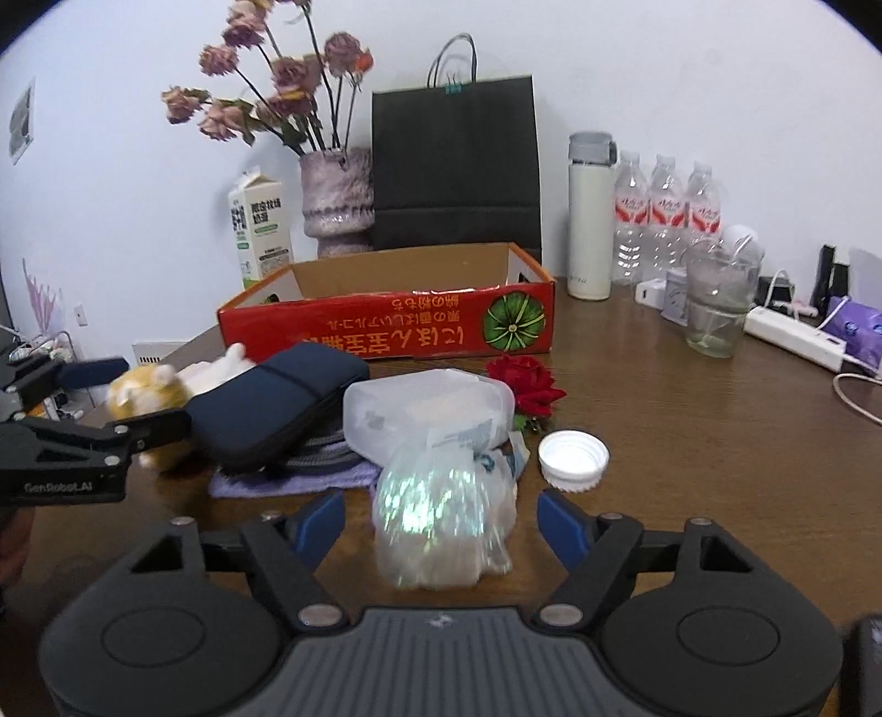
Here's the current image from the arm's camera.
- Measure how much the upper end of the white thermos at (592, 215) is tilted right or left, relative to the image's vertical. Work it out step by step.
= Ends: upper (590, 131); lower (588, 300)
Result: right by 1°
